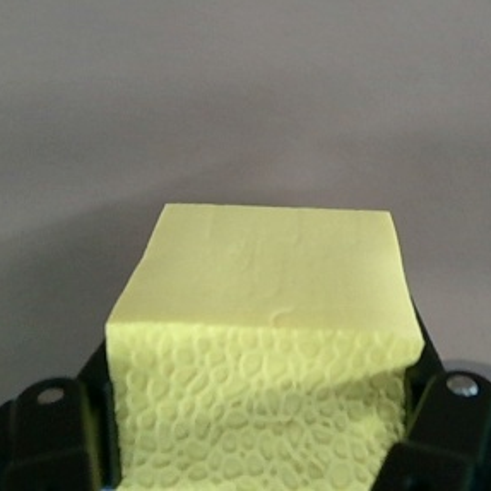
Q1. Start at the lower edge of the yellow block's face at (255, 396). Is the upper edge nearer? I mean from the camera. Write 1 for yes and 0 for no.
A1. 1

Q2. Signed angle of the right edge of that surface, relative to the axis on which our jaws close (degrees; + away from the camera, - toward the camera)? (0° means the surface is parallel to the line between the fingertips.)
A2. 2

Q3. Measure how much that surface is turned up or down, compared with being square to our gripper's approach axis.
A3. down by 2 degrees

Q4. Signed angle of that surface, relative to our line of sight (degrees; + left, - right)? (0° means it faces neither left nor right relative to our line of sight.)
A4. 2

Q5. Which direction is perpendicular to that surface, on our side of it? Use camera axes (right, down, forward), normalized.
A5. (-0.06, 0.39, -0.92)

